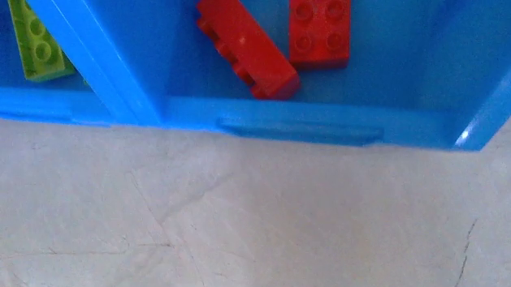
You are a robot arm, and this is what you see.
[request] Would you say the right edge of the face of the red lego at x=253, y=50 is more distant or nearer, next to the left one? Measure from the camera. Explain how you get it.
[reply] Normal (right, down, forward): x=-0.19, y=-0.14, z=-0.97
Result: nearer
